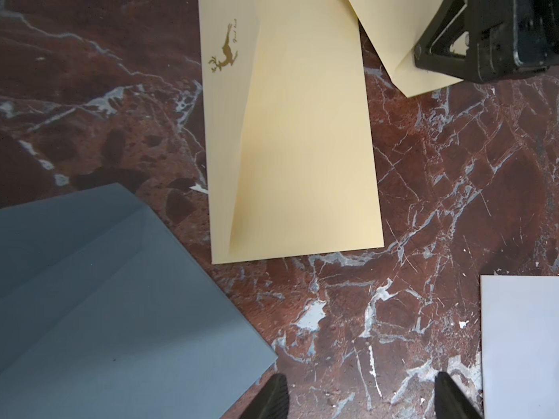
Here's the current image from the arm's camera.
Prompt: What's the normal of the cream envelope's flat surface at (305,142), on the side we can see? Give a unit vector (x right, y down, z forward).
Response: x=0.06, y=-0.22, z=-0.97

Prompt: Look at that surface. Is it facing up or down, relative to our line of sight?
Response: up

